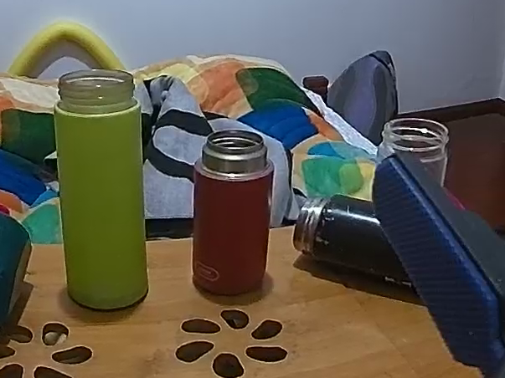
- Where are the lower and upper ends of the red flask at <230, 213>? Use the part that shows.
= <223, 297> and <236, 128>
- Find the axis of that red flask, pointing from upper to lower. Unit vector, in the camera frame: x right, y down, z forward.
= x=-0.07, y=0.93, z=0.35
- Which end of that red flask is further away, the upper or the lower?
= Lower.
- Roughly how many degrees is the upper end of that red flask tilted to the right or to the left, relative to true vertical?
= 1 deg right.
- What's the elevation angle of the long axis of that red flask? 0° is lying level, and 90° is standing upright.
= 86 deg.
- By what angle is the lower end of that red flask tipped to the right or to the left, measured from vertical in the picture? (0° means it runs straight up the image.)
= 5 deg left.
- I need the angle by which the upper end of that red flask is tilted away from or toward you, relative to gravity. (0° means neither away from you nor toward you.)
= 4 deg away.
